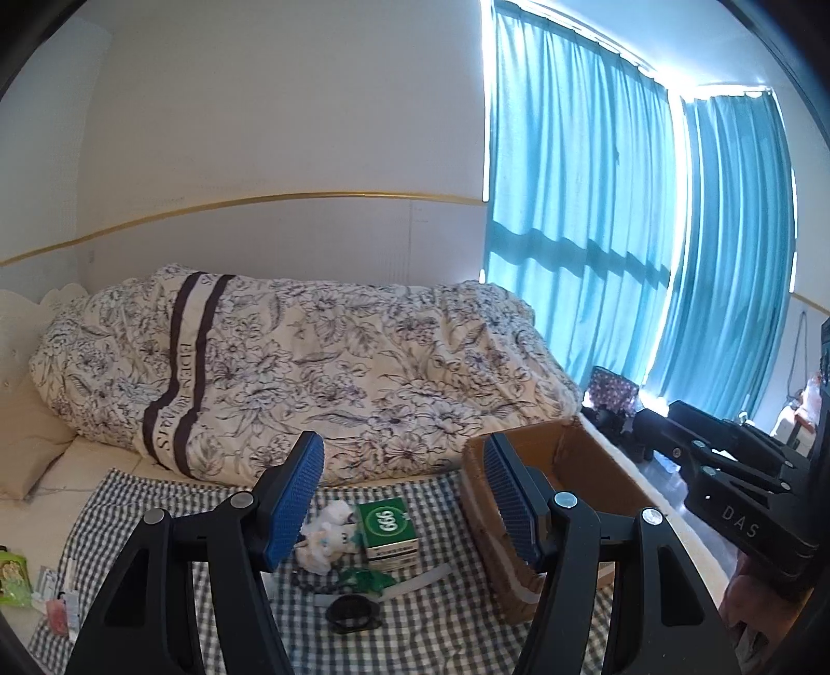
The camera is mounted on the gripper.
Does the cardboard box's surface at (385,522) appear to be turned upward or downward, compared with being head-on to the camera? Up
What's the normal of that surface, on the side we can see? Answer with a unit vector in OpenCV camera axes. x=0.03, y=-0.95, z=-0.31
